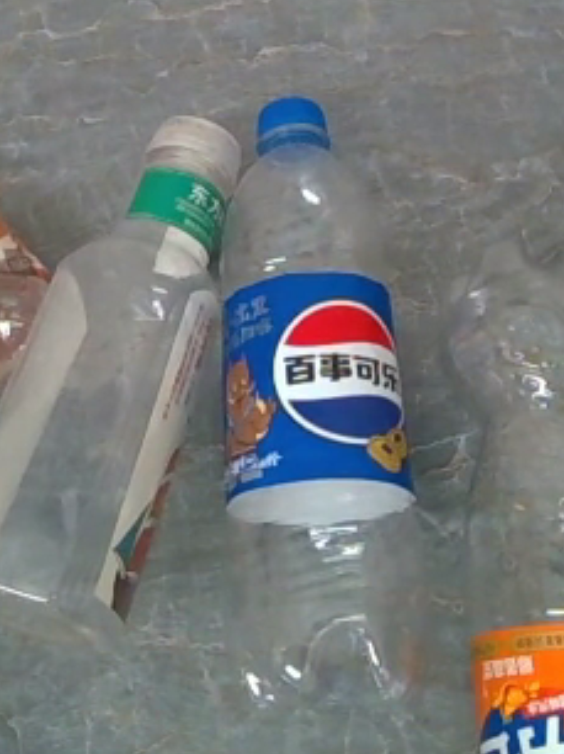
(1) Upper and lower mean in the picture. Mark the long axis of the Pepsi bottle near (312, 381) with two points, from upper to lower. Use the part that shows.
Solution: (292, 97) and (334, 701)
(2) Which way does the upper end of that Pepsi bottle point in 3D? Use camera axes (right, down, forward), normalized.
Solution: [-0.04, -0.93, 0.36]
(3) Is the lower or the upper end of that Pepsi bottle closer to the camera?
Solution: Lower
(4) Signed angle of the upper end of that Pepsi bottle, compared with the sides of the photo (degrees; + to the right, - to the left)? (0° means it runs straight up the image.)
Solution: -4
